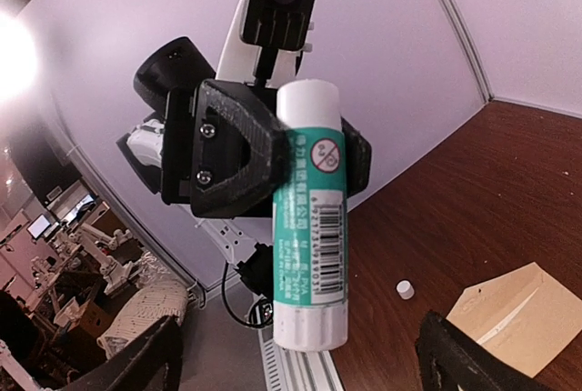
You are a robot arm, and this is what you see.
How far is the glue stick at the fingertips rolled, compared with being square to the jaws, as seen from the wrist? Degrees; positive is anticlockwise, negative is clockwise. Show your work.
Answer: Ends: upper (316, 80); lower (306, 351)
Axis, lower to upper (right, down, forward): [0.04, -0.99, 0.11]
Fingers: [0.02, -0.47, 0.88]
Result: -4
